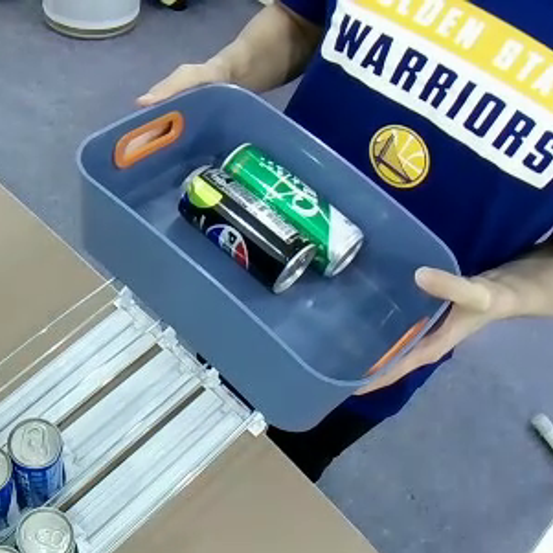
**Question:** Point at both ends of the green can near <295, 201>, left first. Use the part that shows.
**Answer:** <233, 151> and <356, 254>

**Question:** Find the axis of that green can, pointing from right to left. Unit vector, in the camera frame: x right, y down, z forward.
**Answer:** x=-0.74, y=-0.66, z=0.14

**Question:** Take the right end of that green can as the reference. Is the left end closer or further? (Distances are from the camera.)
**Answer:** further

